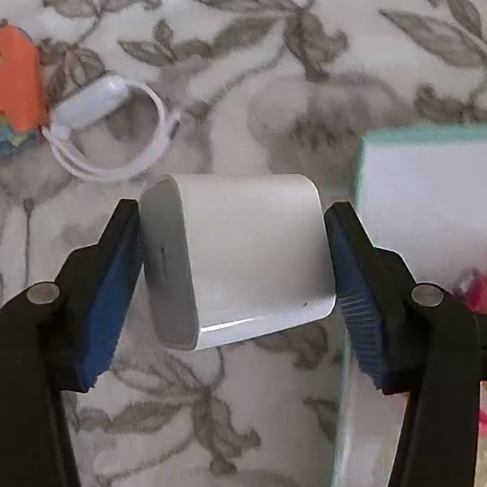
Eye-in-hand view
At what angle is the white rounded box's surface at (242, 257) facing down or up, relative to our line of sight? 5° up
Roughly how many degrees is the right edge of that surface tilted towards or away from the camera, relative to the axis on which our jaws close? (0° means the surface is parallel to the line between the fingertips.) 16° away
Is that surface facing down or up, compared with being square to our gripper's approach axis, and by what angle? 41° up
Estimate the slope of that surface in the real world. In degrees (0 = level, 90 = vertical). 24°
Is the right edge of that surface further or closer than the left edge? further
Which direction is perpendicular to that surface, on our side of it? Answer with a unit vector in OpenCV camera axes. x=0.30, y=-0.12, z=-0.95
